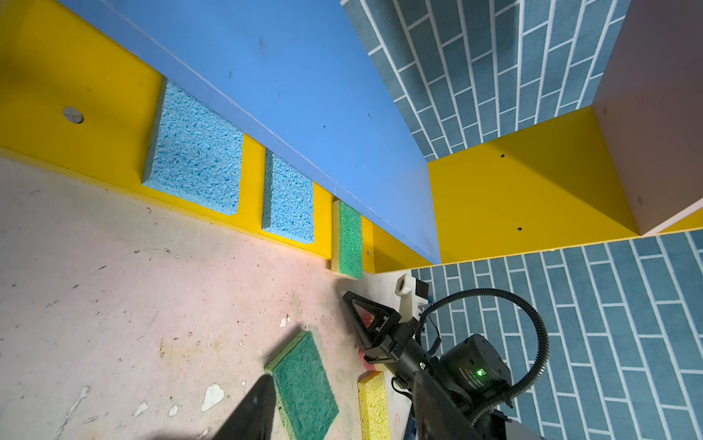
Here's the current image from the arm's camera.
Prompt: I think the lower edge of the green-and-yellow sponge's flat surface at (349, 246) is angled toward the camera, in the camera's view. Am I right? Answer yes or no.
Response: Yes.

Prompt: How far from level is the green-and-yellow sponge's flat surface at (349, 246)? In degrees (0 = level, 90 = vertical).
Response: 4 deg.

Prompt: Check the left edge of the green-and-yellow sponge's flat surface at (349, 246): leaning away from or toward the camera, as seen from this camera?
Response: Toward the camera.

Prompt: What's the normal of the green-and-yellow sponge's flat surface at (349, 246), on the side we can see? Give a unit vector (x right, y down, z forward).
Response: (0.82, -0.21, -0.54)

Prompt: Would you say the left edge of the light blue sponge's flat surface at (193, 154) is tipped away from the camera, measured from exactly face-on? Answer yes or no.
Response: No.

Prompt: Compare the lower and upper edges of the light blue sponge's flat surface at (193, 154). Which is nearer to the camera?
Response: The lower edge.

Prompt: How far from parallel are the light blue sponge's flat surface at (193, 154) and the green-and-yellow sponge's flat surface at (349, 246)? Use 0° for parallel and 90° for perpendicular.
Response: 4 deg.

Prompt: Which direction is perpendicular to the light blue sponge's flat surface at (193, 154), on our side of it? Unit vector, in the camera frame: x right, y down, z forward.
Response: (0.85, -0.22, -0.48)

